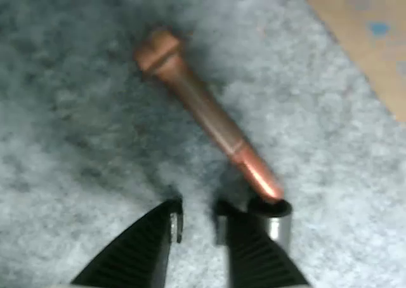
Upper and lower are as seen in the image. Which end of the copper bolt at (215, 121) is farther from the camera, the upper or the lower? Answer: the lower end
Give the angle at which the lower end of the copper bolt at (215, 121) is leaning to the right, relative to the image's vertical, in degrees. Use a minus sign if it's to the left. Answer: 39
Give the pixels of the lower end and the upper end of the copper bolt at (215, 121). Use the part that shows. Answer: (279, 200) and (147, 37)
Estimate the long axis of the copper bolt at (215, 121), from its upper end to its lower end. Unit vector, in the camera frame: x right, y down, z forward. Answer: x=0.63, y=0.72, z=0.29
